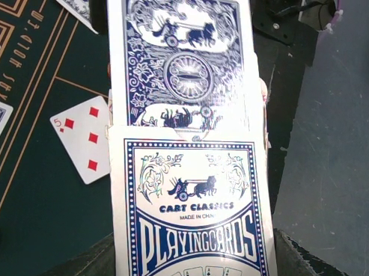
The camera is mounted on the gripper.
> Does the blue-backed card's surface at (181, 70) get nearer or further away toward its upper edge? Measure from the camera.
Further away
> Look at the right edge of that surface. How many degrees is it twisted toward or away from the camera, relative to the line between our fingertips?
19 degrees away from the camera
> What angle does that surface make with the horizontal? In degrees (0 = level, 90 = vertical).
2 degrees
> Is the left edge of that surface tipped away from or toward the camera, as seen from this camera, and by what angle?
15 degrees toward the camera
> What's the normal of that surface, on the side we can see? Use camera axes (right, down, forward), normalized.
x=0.23, y=-0.28, z=-0.93
